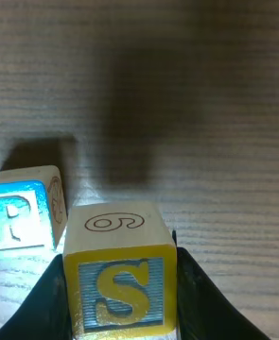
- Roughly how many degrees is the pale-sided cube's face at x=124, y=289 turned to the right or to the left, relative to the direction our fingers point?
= 5 deg to the right.
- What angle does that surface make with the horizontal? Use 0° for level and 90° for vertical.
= 6 deg.
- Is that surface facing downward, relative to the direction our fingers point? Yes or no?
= No.
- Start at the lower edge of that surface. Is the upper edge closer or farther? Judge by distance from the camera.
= Closer.
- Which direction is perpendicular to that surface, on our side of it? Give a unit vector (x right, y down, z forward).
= (0.16, 0.15, -0.98)
